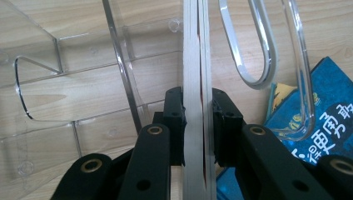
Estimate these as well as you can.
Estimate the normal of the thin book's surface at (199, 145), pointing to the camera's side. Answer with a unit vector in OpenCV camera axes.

(0.13, -0.24, -0.96)

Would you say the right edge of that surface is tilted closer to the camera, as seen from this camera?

no

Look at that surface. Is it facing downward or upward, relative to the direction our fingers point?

up

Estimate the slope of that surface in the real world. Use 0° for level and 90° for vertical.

10 deg

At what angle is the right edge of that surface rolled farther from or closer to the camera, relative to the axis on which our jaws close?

farther by 7 deg

